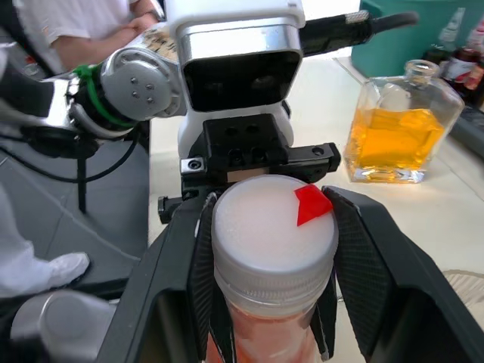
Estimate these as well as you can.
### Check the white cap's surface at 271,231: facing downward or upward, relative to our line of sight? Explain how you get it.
Normal (right, down, forward): x=-0.03, y=-0.68, z=-0.73
Result: Up

